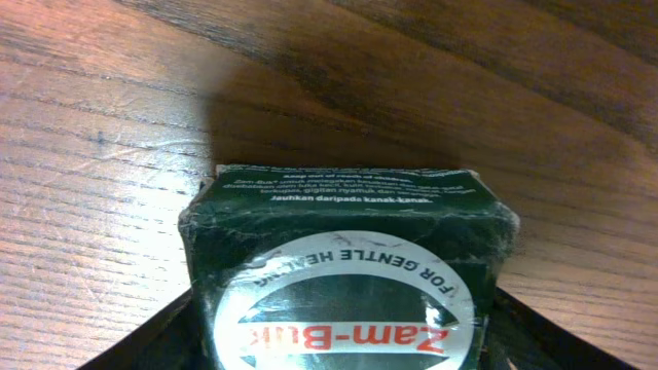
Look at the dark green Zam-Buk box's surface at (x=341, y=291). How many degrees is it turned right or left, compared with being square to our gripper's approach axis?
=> 1 deg right
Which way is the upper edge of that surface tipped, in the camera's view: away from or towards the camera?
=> towards the camera
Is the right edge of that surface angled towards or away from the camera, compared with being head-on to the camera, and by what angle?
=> 4 deg away from the camera
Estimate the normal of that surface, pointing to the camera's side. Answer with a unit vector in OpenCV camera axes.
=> [0.02, 0.35, -0.94]
